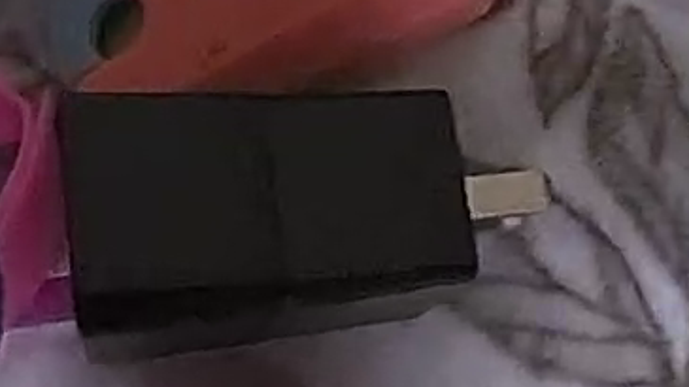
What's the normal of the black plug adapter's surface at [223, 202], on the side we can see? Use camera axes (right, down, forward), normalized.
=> x=0.14, y=-0.26, z=-0.95
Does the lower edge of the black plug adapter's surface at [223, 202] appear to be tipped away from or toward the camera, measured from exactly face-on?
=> Toward.
